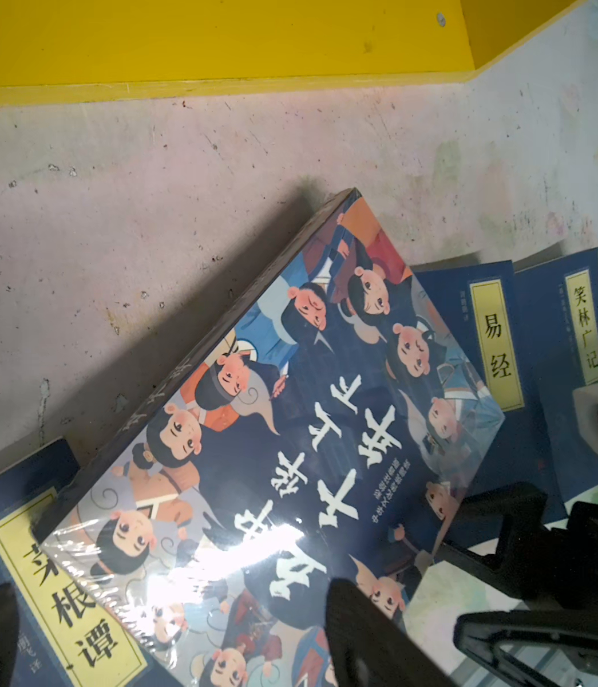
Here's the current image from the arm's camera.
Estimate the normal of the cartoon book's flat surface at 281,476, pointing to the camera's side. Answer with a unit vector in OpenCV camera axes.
x=0.65, y=-0.12, z=-0.75
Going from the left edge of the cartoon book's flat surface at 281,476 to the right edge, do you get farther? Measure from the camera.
yes
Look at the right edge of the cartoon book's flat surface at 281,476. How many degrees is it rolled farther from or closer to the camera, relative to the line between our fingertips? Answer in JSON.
{"direction": "farther", "degrees": 22}
